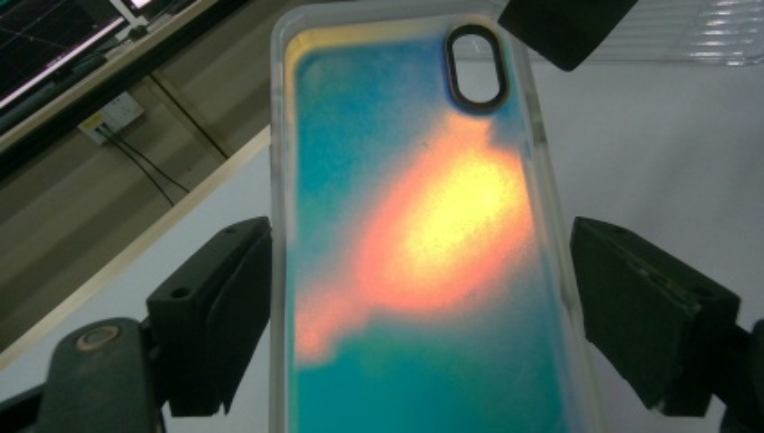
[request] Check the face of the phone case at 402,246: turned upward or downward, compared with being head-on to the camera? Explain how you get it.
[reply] Normal (right, down, forward): x=0.00, y=-0.25, z=-0.97
Result: Up
